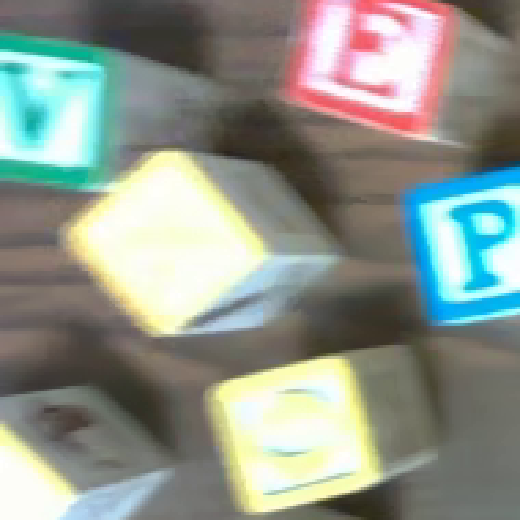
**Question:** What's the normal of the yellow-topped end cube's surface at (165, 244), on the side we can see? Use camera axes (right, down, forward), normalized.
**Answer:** x=-0.54, y=0.01, z=-0.84

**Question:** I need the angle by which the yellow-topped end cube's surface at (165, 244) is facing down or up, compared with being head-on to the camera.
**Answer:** 0 degrees

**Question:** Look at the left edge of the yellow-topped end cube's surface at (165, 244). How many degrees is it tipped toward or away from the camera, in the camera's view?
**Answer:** 37 degrees away from the camera

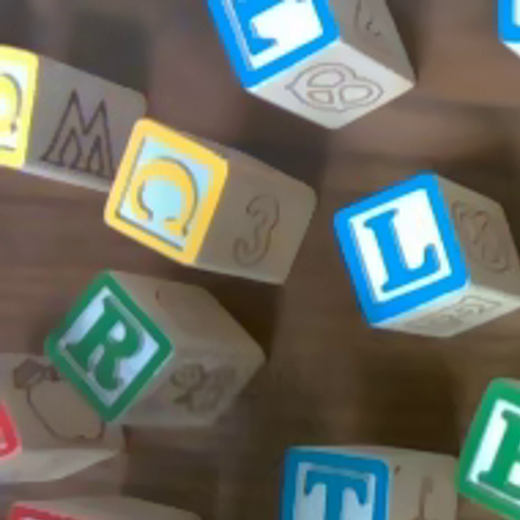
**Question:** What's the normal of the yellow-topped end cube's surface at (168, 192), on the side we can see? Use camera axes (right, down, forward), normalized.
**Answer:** x=-0.68, y=-0.13, z=-0.72

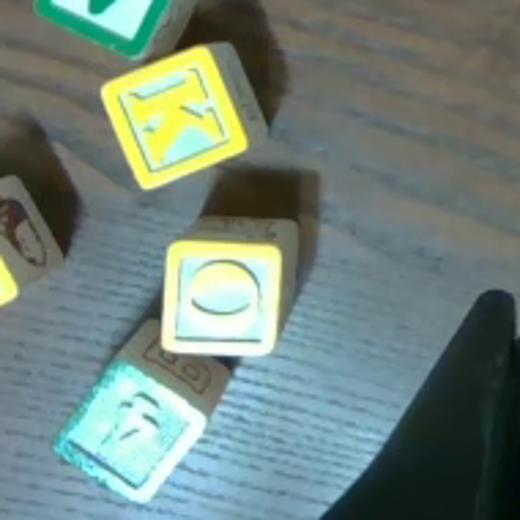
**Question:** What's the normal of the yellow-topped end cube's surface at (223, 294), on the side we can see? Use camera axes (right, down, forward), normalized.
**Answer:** x=-0.16, y=0.23, z=-0.96

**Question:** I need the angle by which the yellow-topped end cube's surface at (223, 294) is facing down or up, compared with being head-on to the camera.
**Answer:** 16 degrees down

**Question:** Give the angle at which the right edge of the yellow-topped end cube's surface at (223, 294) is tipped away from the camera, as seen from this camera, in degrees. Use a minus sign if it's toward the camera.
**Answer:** -12

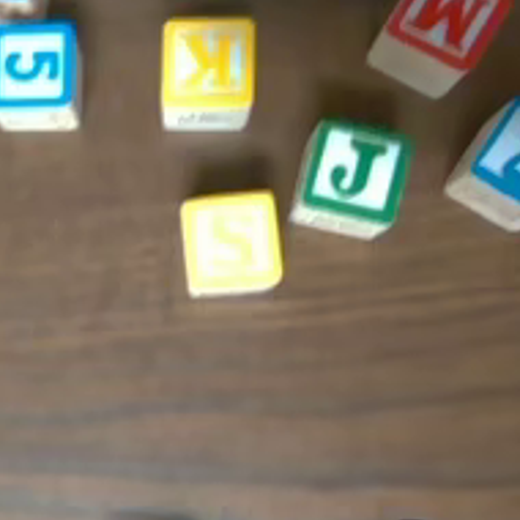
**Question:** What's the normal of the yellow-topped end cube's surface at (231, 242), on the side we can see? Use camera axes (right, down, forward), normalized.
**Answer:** x=0.08, y=-0.08, z=-0.99

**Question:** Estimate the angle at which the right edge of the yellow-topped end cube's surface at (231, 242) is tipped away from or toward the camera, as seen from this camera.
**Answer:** 3 degrees away from the camera

